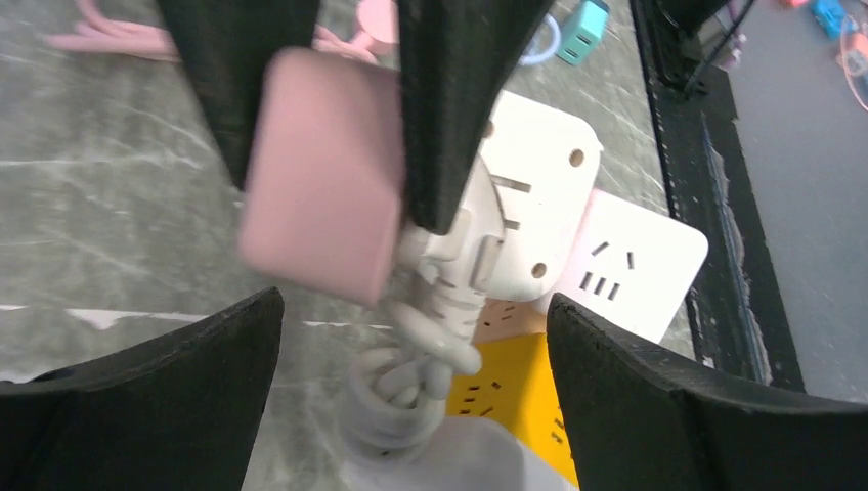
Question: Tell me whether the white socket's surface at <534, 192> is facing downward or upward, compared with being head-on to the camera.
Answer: Down

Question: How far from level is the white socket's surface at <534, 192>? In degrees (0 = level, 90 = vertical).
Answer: 36°

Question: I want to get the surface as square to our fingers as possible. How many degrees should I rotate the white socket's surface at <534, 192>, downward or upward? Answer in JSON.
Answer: {"turn": "down", "degrees": 31}

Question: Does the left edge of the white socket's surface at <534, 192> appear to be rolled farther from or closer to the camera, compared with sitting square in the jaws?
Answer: Closer

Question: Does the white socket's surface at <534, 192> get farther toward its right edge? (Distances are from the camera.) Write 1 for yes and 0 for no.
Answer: 1

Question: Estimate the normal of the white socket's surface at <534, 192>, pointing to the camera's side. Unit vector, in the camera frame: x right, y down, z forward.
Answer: [0.32, 0.31, -0.89]

